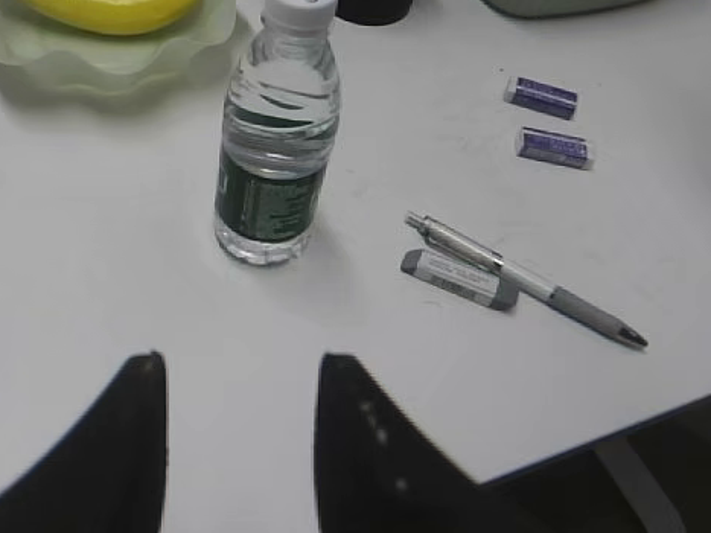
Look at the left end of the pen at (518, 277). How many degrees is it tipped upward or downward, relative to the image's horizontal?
Up by 28 degrees.

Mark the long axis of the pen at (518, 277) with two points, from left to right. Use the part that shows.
(406, 217) and (645, 345)

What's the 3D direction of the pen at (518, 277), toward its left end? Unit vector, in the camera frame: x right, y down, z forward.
[-0.86, -0.50, 0.15]

